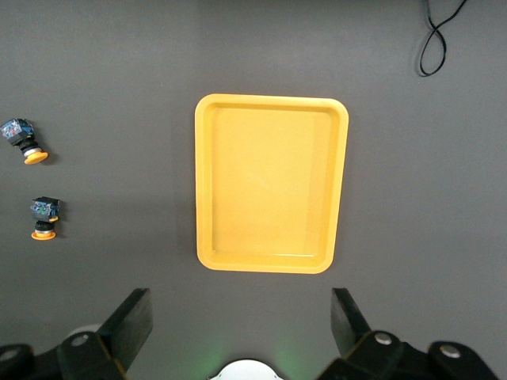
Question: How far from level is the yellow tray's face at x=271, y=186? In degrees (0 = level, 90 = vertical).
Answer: 0 degrees

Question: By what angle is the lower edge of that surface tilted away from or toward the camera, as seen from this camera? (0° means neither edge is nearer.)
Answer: 14 degrees away

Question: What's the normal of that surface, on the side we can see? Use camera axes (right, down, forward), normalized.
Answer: x=-0.03, y=0.26, z=-0.96

